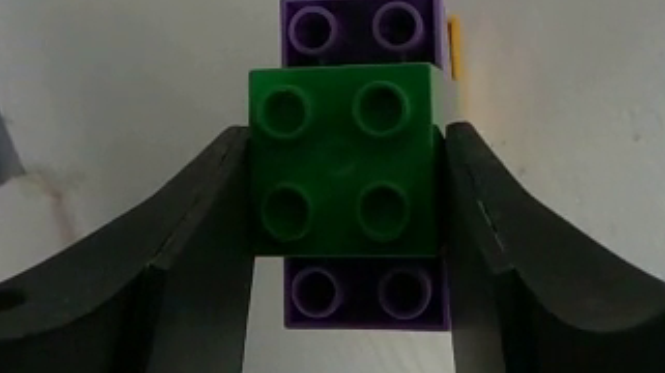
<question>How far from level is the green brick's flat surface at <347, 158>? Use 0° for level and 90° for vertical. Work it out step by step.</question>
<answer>Normal (right, down, forward): (-0.17, 0.07, -0.98)
Up: (-0.28, 0.06, -0.96)
Result: 6°</answer>
